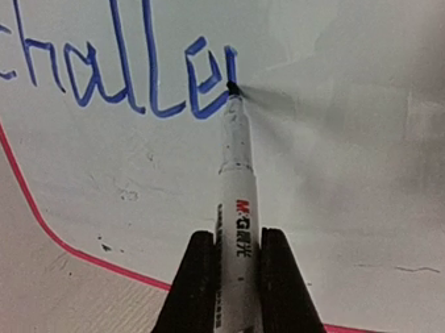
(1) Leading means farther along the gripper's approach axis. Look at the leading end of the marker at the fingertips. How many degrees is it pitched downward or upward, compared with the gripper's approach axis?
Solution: downward by 1 degree
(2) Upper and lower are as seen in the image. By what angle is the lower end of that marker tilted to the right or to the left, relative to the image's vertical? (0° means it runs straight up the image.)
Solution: to the right by 1 degree
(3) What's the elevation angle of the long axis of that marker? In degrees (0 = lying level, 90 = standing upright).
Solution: 28 degrees
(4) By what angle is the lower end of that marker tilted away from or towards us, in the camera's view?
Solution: towards us by 45 degrees
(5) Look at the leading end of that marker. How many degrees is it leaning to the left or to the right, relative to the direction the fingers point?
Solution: to the left by 1 degree
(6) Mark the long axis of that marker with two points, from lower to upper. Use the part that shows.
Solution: (239, 332) and (234, 82)
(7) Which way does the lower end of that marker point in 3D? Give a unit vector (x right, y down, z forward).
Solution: [-0.01, 0.70, -0.72]
